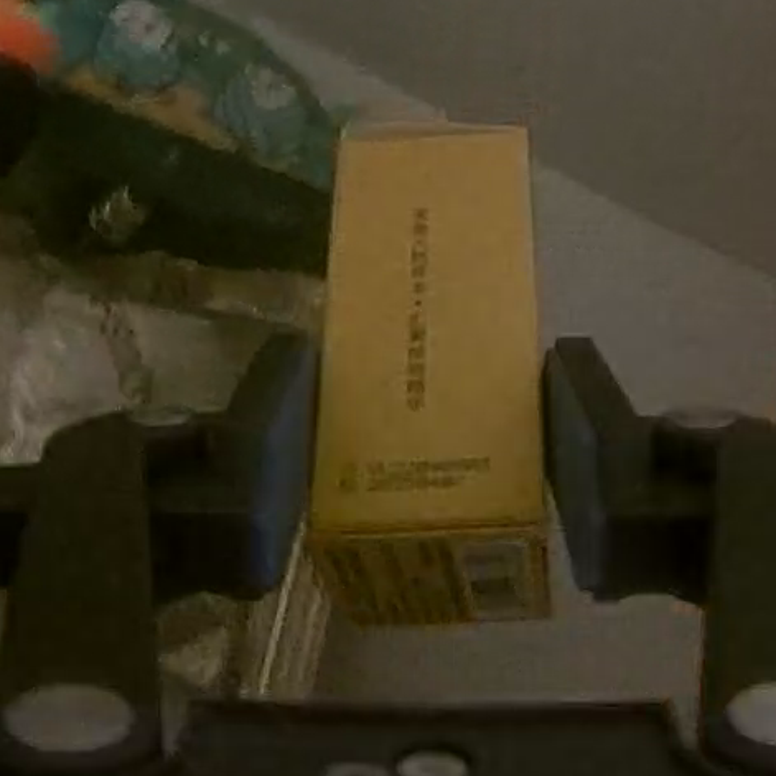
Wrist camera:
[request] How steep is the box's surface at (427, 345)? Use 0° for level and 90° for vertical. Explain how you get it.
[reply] Normal (right, down, forward): (-0.12, -0.66, -0.74)
Up: (0.04, -0.39, -0.92)
Result: 21 deg
